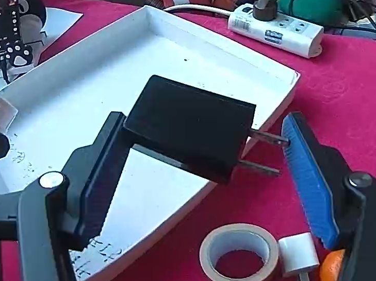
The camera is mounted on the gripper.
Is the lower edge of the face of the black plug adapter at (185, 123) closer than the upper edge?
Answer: yes
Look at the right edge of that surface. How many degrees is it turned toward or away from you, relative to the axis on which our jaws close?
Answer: 1° away
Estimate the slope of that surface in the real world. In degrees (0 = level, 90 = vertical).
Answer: 18°
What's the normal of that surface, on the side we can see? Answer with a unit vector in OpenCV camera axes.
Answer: x=-0.04, y=-0.32, z=-0.95
